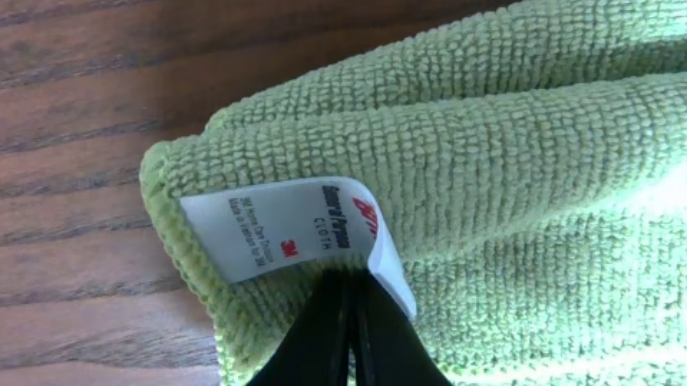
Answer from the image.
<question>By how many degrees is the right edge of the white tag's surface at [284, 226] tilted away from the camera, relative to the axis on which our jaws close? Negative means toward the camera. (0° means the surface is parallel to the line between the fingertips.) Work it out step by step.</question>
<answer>Normal (right, down, forward): [0.05, 0.64, -0.77]
Line between the fingertips: [1.00, 0.01, -0.01]
Result: 4</answer>
